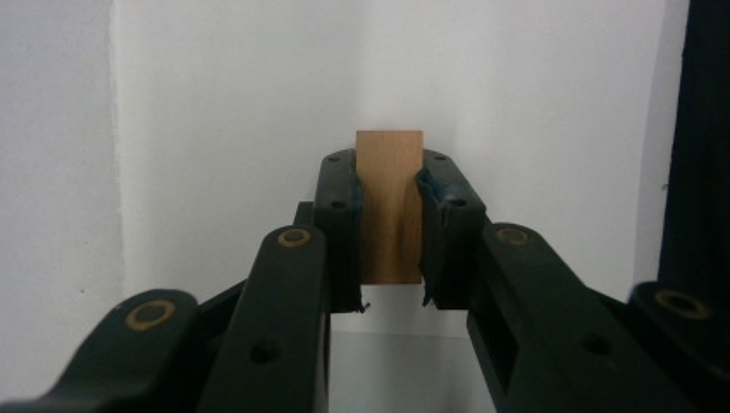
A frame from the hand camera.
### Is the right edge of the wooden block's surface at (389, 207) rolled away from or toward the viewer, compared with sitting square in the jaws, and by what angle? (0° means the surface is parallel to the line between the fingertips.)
3° away from the viewer

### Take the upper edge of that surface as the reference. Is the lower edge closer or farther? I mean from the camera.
farther

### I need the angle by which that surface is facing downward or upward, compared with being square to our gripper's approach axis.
8° upward

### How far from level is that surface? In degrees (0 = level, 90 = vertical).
5°

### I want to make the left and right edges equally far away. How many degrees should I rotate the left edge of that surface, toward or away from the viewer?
turn it 6° away from the viewer

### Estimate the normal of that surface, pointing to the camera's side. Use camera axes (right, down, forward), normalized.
[0.05, 0.17, -0.99]

